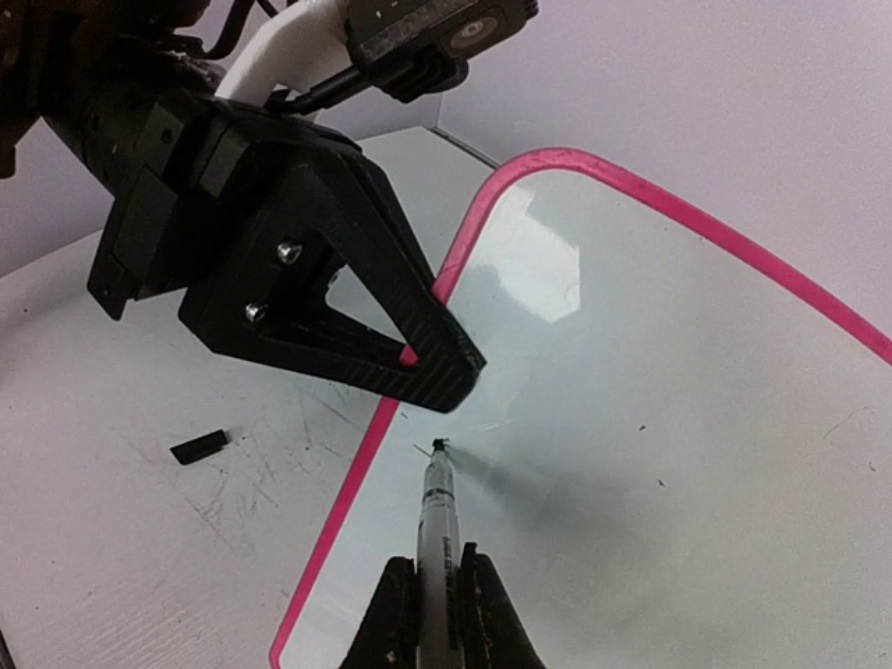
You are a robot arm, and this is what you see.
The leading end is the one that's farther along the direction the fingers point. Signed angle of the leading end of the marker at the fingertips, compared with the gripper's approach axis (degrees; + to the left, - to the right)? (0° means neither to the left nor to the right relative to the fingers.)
0
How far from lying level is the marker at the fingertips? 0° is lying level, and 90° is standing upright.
34°
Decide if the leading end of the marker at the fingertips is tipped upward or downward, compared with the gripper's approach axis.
downward
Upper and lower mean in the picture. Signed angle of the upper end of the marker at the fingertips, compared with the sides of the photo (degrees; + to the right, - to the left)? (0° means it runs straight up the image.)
0
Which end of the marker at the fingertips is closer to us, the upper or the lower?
the lower end
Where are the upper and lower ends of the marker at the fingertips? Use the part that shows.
[438, 439] and [438, 668]
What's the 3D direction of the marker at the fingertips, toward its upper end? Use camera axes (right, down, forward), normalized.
x=-0.02, y=-0.23, z=0.97
